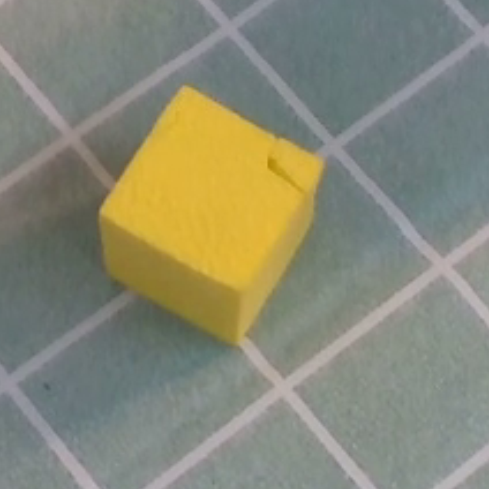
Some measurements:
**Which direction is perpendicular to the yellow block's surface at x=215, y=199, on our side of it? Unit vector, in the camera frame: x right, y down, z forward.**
[0.01, -0.37, -0.93]

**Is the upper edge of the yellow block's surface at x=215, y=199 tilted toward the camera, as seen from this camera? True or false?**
False.

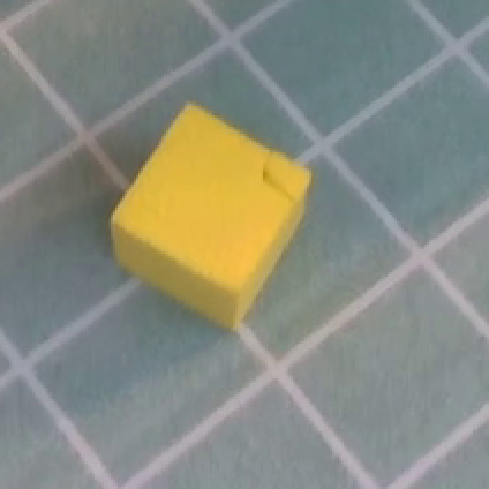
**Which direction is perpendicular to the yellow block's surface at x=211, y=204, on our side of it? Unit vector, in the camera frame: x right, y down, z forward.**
[0.02, -0.31, -0.95]

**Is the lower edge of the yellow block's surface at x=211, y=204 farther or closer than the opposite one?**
Closer.

